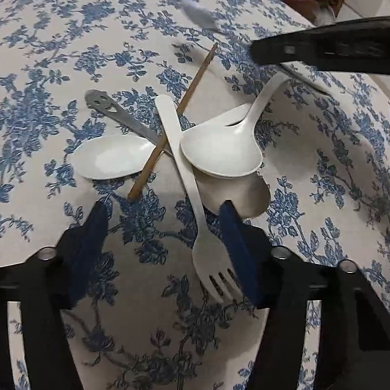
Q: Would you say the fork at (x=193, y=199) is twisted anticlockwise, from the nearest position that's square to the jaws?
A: Yep.
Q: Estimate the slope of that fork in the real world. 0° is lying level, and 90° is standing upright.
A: 3°.
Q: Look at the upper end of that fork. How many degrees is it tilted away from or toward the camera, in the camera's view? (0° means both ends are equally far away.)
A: 17° away.
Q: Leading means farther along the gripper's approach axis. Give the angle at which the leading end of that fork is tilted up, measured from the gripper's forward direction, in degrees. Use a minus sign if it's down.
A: 46
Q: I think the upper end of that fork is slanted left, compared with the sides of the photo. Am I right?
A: Yep.
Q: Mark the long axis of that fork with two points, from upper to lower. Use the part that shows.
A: (x=161, y=94) and (x=224, y=302)
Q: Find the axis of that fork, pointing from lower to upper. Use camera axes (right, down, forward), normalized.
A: (-0.29, -0.93, 0.25)
